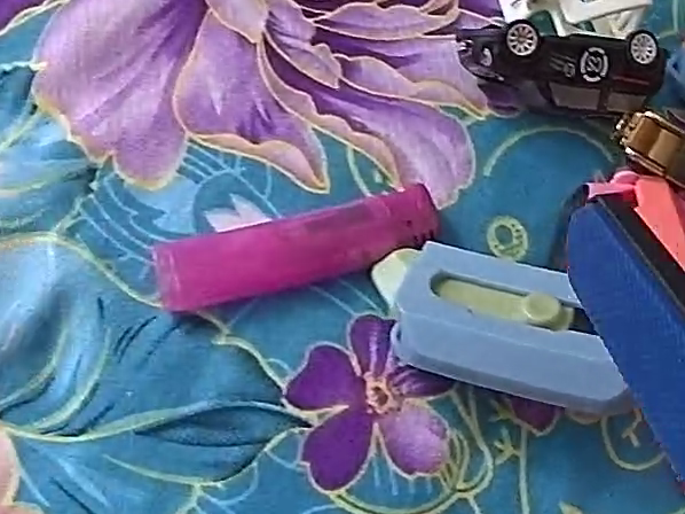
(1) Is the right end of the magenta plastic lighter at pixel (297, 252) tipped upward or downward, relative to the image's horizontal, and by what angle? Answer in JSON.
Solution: {"direction": "up", "degrees": 15}
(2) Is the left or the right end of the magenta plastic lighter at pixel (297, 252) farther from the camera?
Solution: the right end
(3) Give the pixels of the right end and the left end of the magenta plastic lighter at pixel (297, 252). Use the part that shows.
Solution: (437, 211) and (156, 286)
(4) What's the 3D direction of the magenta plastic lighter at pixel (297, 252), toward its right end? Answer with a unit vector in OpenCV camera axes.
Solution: [0.94, -0.27, 0.20]
